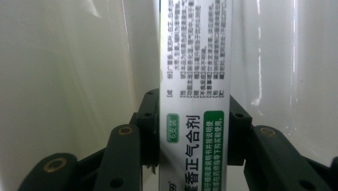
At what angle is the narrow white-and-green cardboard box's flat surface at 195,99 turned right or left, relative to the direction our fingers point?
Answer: left by 3°
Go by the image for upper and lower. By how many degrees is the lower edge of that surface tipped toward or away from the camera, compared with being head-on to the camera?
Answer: away from the camera by 6°
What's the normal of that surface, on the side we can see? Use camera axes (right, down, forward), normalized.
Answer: (-0.04, 0.09, -0.99)
